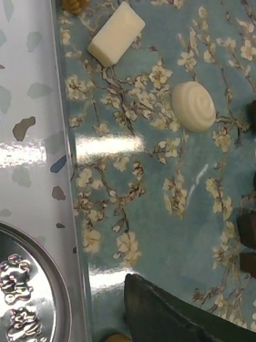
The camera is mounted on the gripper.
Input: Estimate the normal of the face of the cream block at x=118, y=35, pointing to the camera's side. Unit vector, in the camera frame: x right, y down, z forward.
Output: [0.49, -0.05, -0.87]
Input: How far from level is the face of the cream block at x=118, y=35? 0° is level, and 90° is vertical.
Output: 2°
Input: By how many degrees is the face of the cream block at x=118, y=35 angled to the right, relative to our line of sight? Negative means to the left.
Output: 29
